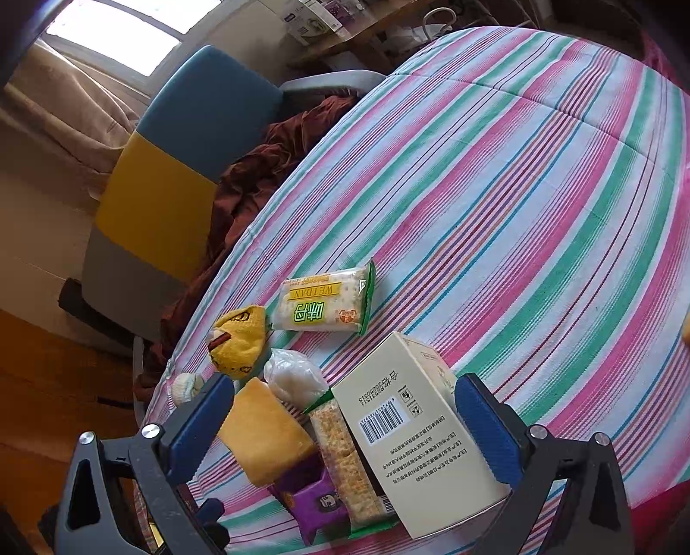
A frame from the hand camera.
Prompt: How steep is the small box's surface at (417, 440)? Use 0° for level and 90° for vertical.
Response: 3 degrees

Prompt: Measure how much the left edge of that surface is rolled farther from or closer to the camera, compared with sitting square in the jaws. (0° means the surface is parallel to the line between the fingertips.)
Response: farther from the camera by 40 degrees

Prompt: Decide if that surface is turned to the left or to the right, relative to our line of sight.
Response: to the left

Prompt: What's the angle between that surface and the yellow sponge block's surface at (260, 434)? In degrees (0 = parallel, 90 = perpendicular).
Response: 23 degrees

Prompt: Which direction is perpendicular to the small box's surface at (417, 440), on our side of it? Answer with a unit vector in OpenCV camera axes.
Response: x=-0.63, y=-0.37, z=-0.68

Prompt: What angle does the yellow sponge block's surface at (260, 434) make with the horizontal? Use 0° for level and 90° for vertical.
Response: 22 degrees

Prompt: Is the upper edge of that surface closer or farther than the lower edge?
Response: farther

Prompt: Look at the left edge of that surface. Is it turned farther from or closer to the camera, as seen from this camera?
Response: farther from the camera

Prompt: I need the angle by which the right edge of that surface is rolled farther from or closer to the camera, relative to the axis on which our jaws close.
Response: closer to the camera by 19 degrees

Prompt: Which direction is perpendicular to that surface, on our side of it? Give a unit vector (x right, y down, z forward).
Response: x=-0.32, y=-0.60, z=-0.73

